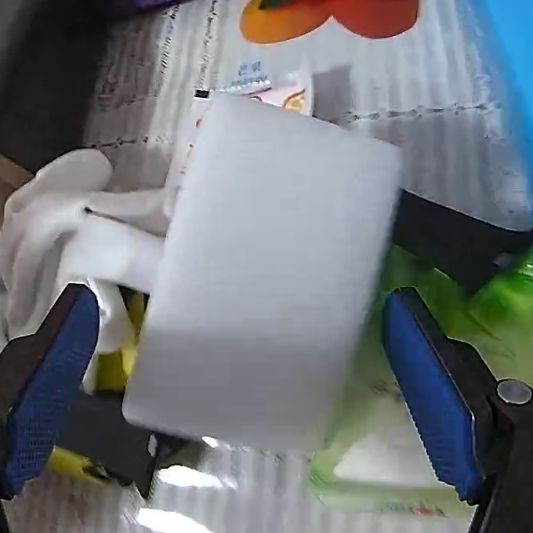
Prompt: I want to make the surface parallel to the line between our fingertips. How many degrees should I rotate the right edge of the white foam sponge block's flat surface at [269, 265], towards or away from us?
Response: turn it 3 degrees towards us

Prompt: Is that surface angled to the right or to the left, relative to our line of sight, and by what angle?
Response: 7 degrees right

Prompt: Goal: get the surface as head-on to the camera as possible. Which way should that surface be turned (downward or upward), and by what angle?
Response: turn it 6 degrees up

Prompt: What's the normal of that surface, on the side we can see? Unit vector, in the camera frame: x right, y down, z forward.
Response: x=0.11, y=0.11, z=-0.99

